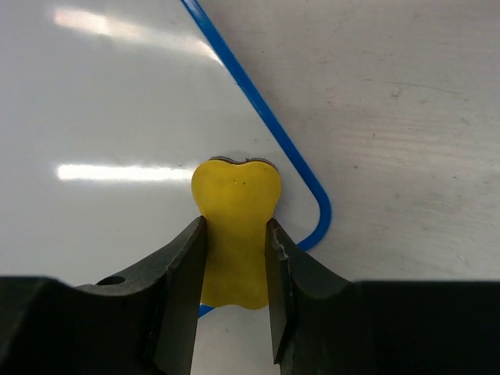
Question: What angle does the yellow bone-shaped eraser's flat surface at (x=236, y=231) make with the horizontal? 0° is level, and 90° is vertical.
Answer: 27 deg

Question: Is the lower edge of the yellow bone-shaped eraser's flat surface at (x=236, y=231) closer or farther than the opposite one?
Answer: Farther

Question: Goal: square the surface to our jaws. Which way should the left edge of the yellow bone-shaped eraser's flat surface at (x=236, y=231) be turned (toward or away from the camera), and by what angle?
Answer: Turn it toward the camera by 2 deg

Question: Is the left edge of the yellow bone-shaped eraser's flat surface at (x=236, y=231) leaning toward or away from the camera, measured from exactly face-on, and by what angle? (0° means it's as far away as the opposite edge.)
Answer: Away by 5 deg

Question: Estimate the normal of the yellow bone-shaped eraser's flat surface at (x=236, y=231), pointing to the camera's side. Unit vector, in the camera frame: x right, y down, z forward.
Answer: x=-0.03, y=0.24, z=-0.97

